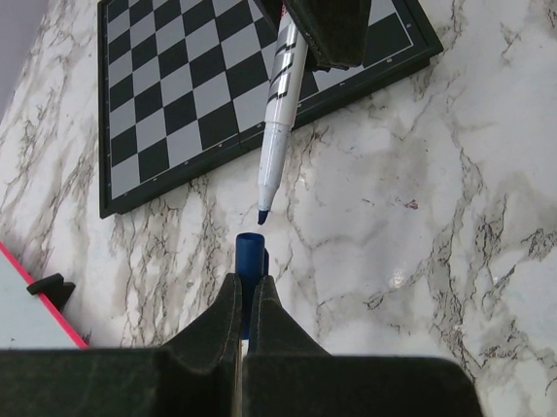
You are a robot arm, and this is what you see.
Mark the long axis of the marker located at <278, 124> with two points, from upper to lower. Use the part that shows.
<298, 9> and <261, 224>

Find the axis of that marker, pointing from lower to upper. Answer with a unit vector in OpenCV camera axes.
[0.17, -0.97, -0.15]

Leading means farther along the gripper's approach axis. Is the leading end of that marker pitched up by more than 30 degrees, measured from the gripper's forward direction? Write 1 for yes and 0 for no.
1

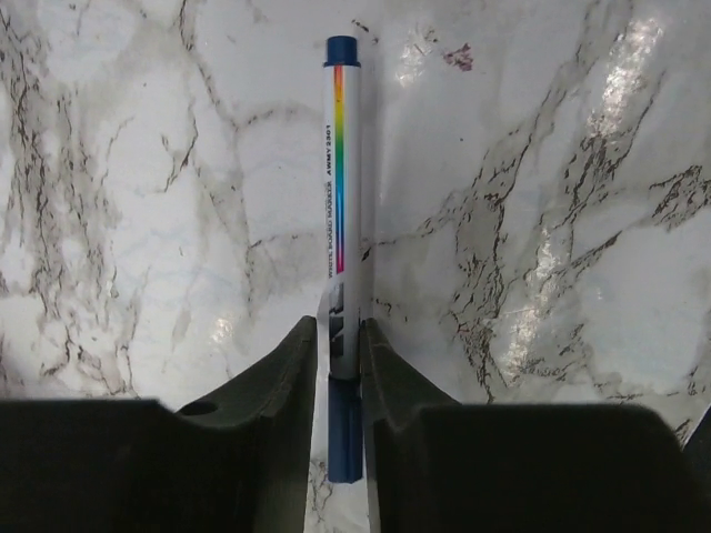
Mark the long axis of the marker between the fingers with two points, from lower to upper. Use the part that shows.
<343, 482> and <341, 36>

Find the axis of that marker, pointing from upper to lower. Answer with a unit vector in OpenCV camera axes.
[0.00, 0.98, 0.17]

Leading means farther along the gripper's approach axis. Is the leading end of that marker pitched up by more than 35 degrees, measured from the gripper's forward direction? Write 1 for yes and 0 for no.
1

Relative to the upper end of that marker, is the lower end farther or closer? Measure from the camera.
Farther.

